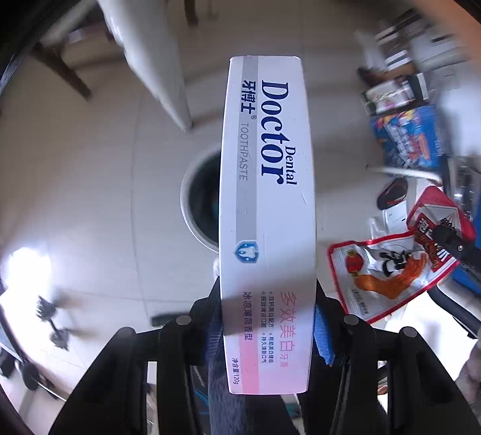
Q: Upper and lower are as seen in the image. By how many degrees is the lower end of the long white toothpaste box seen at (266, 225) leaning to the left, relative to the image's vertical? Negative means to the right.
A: 0
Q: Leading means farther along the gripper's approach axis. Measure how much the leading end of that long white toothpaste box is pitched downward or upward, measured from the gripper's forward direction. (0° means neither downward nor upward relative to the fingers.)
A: 73 deg up
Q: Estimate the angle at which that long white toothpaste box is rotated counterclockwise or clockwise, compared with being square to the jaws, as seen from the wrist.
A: 0 deg
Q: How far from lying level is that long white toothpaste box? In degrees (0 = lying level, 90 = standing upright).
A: 13 deg
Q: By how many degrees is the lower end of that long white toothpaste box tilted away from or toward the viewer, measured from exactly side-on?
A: 6 deg toward
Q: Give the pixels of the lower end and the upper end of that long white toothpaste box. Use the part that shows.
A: (265, 395) and (266, 55)
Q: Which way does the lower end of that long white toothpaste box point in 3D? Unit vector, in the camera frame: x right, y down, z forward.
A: [-0.01, 1.00, -0.08]
